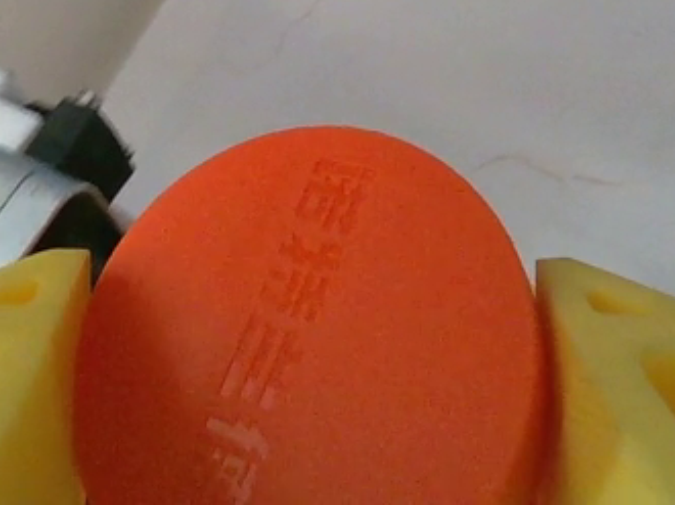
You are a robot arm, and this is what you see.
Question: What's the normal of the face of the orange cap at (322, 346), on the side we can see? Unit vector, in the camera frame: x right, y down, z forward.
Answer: (-0.08, -0.42, -0.91)

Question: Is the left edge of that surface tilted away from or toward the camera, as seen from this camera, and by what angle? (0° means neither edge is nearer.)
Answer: away by 6°

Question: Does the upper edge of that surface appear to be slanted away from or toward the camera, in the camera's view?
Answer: away

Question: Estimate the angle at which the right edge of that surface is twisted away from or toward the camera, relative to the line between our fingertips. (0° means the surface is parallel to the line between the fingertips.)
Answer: toward by 6°

